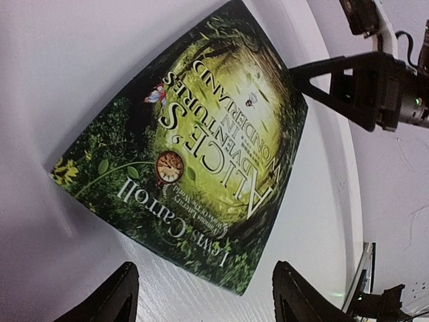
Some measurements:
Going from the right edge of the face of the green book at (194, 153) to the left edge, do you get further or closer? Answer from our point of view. closer
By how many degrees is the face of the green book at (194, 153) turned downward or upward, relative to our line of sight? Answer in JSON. {"direction": "up", "degrees": 8}
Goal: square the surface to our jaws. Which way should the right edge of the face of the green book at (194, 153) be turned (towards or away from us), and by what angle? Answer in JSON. {"turn": "towards", "degrees": 41}
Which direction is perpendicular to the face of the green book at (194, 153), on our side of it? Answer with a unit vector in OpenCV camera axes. [0.66, -0.09, -0.74]
